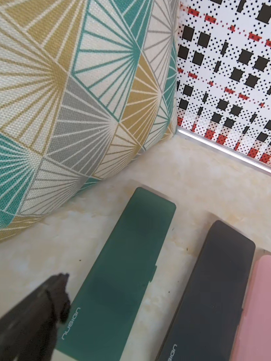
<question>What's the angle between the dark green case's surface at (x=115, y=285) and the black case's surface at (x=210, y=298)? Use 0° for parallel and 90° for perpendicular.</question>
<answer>3°.</answer>
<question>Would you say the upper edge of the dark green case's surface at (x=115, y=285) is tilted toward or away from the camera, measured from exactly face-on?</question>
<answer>Away from the camera.</answer>
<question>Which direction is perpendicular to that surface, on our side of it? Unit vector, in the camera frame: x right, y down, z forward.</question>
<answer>[0.14, -0.56, -0.82]</answer>
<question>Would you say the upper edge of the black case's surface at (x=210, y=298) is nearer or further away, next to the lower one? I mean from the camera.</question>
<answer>Further away.</answer>
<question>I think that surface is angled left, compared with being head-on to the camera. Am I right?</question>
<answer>No.</answer>
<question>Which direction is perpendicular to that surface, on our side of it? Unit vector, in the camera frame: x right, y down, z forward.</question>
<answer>[0.10, -0.58, -0.81]</answer>
